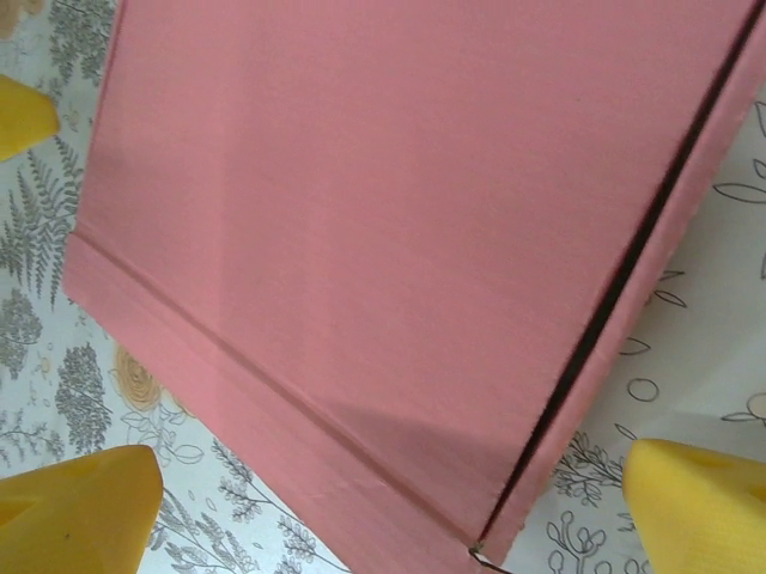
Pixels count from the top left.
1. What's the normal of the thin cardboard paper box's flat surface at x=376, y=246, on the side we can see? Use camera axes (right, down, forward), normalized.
(-0.54, -0.01, -0.84)
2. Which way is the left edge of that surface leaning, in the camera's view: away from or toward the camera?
away from the camera
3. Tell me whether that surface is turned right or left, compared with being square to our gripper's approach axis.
left
